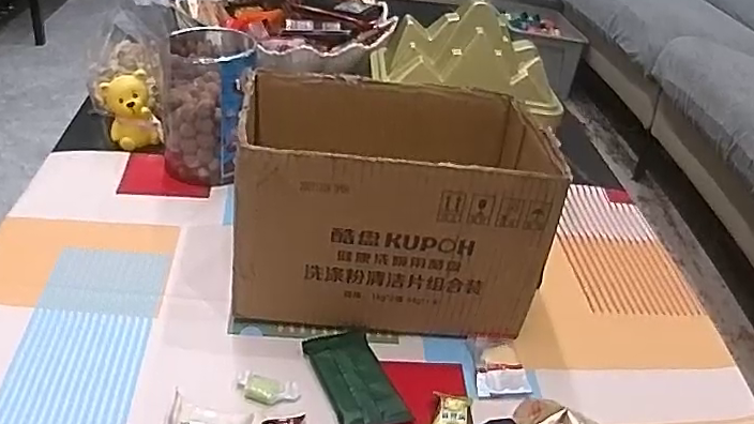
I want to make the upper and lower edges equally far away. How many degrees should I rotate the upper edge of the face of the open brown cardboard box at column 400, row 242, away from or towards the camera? Turn it 36° away from the camera
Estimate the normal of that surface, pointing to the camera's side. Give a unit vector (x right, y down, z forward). (0.06, 0.55, -0.84)
